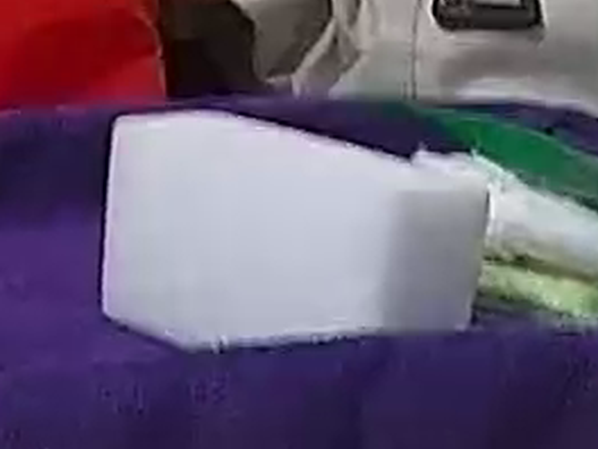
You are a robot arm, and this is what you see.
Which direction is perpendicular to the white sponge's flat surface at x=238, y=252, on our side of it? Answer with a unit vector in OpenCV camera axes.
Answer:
(-0.69, 0.04, -0.72)
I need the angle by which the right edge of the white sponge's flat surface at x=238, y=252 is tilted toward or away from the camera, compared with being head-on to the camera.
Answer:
toward by 46°
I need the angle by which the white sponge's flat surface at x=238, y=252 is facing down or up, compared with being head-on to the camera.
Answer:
down by 5°
